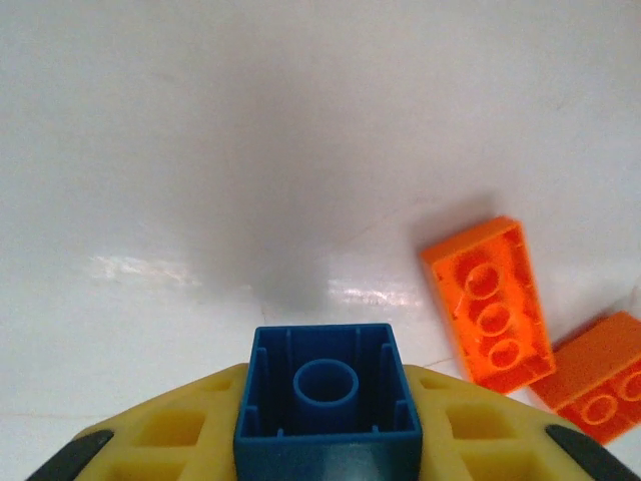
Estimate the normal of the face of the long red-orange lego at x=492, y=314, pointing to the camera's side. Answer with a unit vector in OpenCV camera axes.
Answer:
(0.18, 0.30, -0.94)
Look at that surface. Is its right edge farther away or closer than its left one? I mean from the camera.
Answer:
Farther away
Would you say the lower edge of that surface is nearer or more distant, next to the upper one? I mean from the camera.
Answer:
More distant
